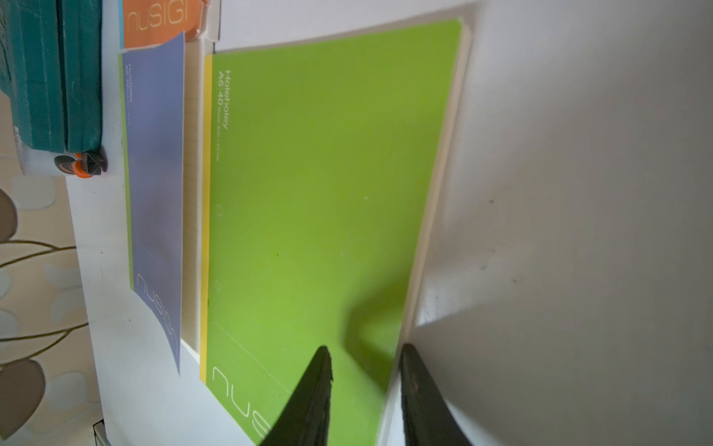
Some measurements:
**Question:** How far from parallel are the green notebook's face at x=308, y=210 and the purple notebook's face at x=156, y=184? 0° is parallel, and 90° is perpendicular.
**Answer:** 3°.

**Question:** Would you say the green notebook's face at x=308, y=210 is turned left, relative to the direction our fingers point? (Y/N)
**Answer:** Y

